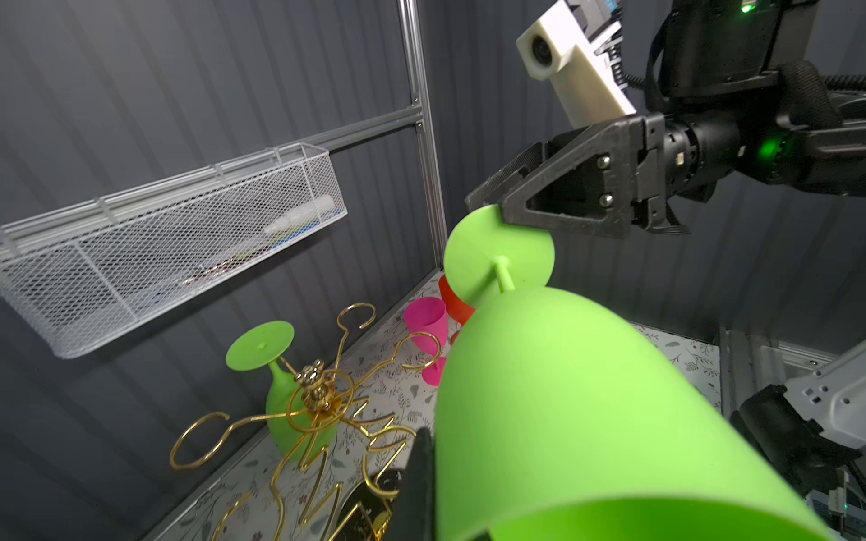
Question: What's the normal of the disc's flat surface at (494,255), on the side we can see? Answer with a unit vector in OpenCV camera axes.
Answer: (-0.05, 0.33, -0.94)

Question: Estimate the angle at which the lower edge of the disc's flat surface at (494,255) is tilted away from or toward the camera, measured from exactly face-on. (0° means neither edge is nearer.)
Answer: 17 deg away

